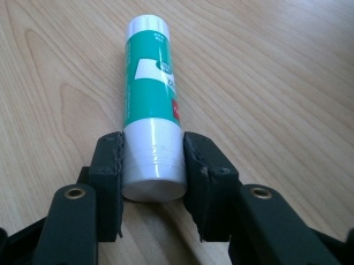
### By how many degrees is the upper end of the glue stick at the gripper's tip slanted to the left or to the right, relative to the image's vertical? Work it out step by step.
Ends: upper column 145, row 15; lower column 158, row 201
Result: 4° left

